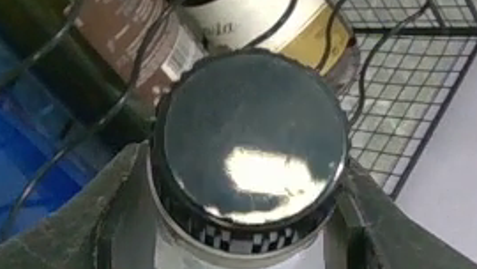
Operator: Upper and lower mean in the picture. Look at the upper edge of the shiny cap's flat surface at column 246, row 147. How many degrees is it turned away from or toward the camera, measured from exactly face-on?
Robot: 11 degrees away
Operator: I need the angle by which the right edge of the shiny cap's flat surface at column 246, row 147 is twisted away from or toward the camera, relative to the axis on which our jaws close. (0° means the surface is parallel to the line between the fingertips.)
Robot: 5 degrees away
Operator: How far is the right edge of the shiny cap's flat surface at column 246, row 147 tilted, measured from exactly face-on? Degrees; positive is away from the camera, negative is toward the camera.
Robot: 2
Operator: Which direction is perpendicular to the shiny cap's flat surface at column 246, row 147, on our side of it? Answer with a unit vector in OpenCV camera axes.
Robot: [0.03, -0.21, -0.98]
